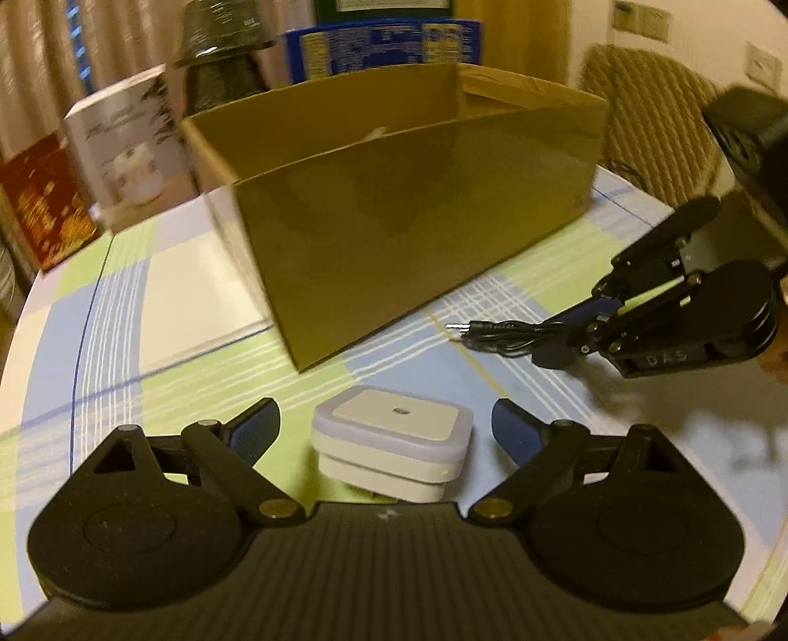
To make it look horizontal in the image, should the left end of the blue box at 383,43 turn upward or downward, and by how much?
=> turn it 6° up
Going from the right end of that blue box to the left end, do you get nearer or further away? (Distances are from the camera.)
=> nearer
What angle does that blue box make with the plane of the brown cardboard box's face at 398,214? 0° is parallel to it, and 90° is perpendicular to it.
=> 17°
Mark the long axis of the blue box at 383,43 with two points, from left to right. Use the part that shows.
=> 287,59 and 481,40
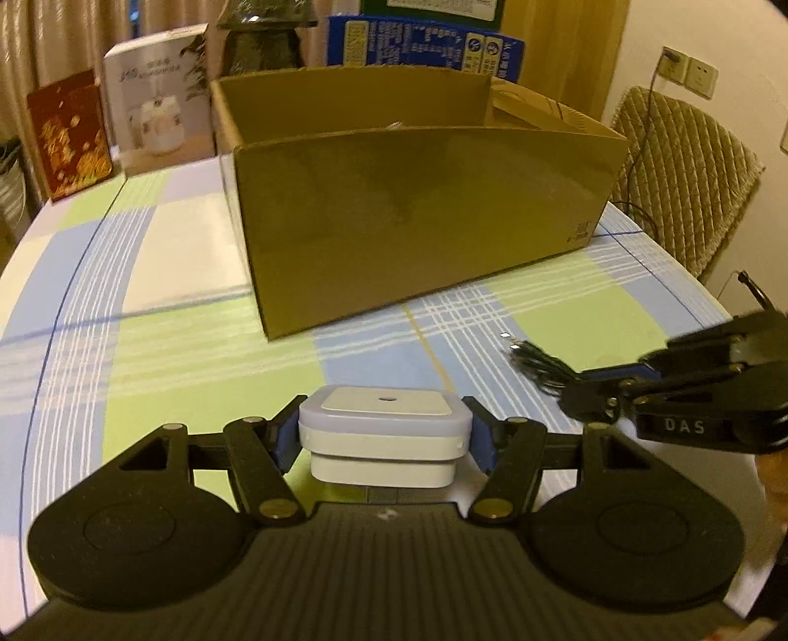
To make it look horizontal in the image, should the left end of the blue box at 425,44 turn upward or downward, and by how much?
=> turn it 6° down
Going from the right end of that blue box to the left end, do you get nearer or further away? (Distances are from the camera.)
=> nearer
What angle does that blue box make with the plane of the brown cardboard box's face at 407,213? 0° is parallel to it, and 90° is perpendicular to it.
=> 17°
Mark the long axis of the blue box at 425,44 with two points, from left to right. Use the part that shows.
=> 327,41 and 522,61
